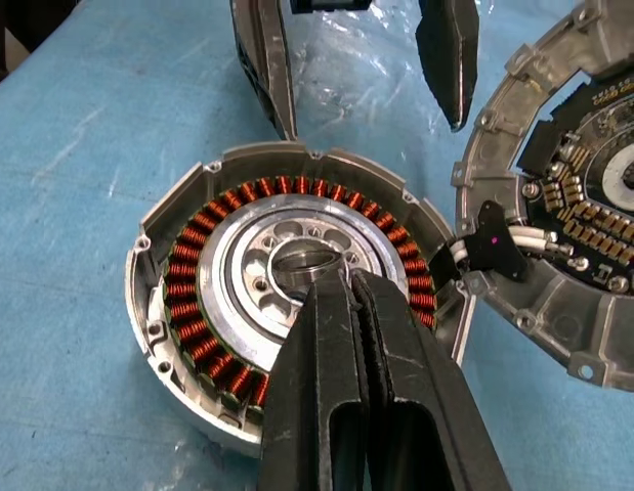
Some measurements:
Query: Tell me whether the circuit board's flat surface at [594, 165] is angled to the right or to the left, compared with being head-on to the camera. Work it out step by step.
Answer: Normal (right, down, forward): x=-0.70, y=-0.22, z=-0.68
Result: left
